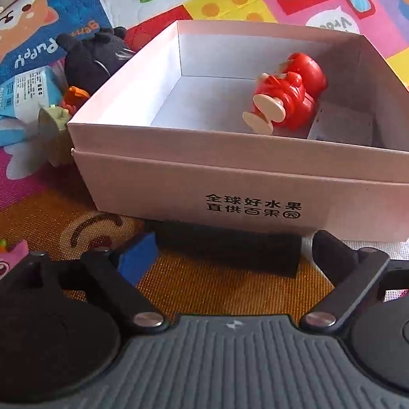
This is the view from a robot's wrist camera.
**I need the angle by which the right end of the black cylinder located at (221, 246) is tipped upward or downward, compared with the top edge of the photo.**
down by 12 degrees

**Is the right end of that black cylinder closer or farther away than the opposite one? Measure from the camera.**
closer

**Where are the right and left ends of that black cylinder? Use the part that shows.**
(299, 259) and (144, 228)

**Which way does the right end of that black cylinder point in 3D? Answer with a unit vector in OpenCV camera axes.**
[0.96, 0.18, -0.21]

